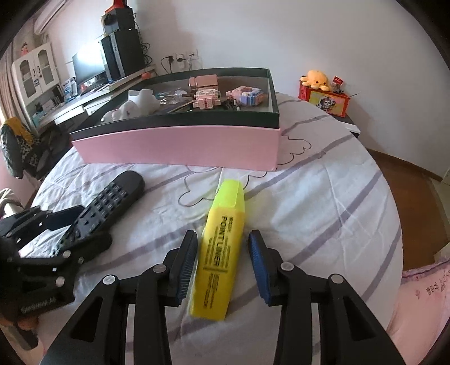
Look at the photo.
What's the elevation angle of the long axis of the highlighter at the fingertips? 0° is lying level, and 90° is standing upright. 8 deg
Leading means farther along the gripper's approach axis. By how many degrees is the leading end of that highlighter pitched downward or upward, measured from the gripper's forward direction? up by 44 deg
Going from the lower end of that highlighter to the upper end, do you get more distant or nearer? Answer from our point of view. more distant
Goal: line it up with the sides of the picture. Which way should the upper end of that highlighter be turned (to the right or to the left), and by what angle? turn it left by 10 deg
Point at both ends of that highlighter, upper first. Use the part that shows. (232, 179) and (207, 320)
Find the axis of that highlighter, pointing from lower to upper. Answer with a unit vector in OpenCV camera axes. (0.15, -0.81, 0.57)
